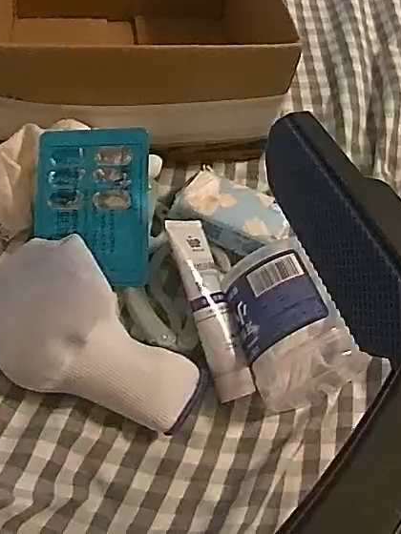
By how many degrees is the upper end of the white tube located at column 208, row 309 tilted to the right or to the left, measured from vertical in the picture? To the left by 16 degrees
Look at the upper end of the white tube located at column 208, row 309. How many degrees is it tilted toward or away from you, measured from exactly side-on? Away from me by 11 degrees
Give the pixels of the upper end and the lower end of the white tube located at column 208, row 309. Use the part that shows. column 180, row 217 and column 234, row 400
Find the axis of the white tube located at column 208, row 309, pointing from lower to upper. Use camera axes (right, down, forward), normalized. [-0.30, -0.92, 0.26]
